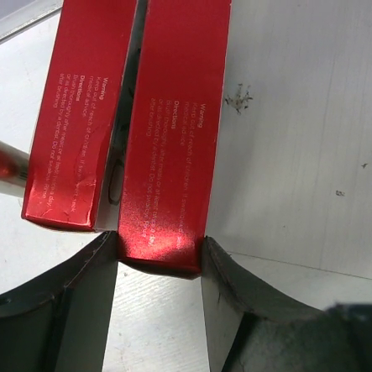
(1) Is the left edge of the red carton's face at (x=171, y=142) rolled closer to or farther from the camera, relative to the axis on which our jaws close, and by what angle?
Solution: 6 degrees farther
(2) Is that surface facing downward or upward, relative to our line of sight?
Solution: up
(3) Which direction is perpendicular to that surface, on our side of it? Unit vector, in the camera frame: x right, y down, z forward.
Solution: [-0.06, -0.14, -0.99]
